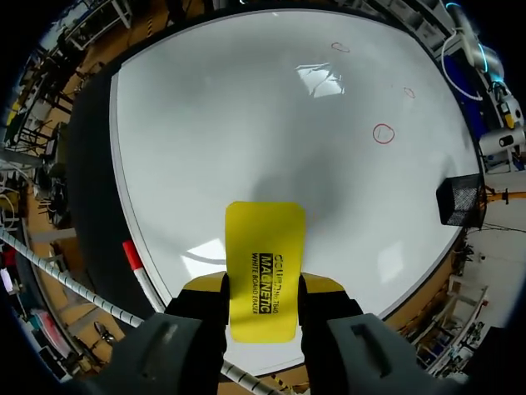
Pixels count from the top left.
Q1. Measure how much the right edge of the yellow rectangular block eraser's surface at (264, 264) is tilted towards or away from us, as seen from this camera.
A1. 0°

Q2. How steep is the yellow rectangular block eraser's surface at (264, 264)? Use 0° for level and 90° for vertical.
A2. 5°

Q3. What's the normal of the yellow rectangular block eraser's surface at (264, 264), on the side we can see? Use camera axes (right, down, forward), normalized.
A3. (0.00, -0.11, -0.99)

